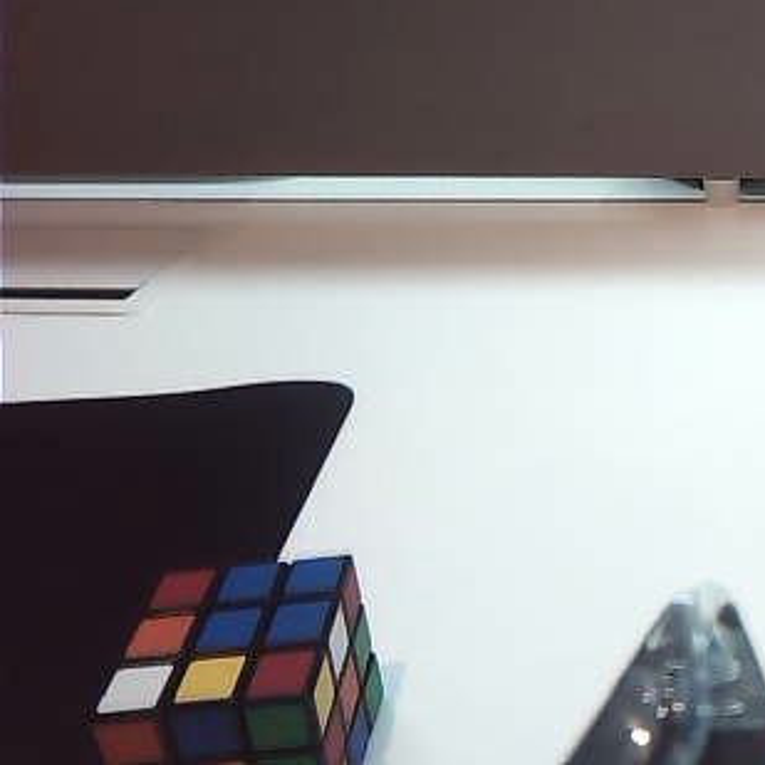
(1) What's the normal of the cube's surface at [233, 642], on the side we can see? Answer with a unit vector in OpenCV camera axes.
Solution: (-0.17, -0.85, -0.51)
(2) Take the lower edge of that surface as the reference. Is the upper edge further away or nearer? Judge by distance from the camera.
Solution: Further away
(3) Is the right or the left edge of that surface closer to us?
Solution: Right
